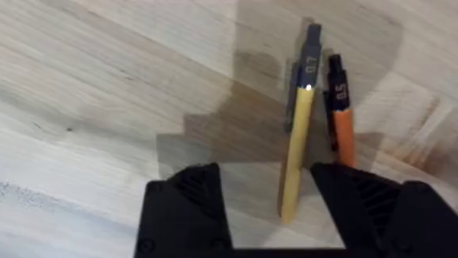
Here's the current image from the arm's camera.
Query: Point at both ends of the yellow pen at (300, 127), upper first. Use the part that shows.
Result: (316, 24) and (285, 222)
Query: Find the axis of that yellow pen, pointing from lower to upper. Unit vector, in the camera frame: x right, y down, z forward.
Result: [0.00, -0.88, -0.47]
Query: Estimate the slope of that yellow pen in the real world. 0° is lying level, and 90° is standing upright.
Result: 0 degrees
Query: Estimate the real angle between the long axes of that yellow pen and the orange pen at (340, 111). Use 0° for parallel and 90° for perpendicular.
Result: 16 degrees
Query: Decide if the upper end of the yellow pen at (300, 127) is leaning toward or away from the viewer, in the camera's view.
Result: Toward the viewer
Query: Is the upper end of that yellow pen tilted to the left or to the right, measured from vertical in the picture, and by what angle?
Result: 9 degrees to the right
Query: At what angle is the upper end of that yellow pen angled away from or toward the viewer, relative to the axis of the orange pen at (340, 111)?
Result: 0 degrees
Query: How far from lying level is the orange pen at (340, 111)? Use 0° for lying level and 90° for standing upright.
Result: 5 degrees
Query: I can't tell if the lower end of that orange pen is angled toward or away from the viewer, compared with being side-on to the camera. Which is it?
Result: Away from the viewer
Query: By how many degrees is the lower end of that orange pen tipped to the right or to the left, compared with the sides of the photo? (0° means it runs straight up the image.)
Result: 7 degrees to the right
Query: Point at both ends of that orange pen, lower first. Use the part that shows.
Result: (346, 167) and (333, 54)
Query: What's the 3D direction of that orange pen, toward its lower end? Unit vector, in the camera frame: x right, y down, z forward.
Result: [0.27, 0.87, 0.41]
